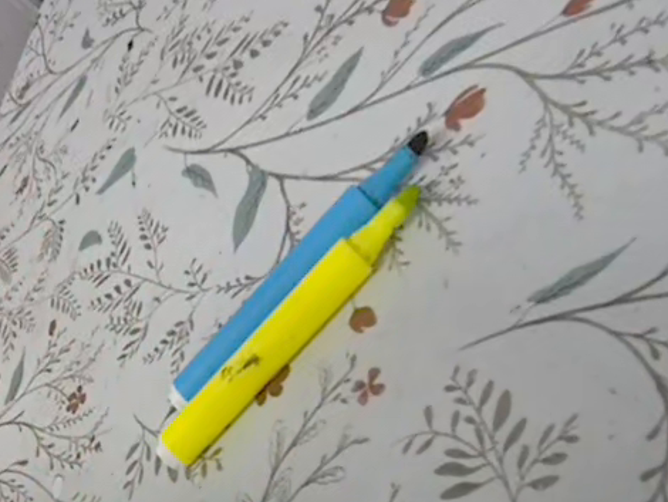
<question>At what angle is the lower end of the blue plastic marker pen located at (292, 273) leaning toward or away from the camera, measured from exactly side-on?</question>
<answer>away from the camera by 2 deg</answer>
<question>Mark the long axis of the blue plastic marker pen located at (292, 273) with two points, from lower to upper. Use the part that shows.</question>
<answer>(171, 398) and (426, 134)</answer>
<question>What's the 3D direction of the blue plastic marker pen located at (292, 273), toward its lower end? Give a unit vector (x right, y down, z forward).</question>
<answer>(-0.72, 0.69, -0.01)</answer>
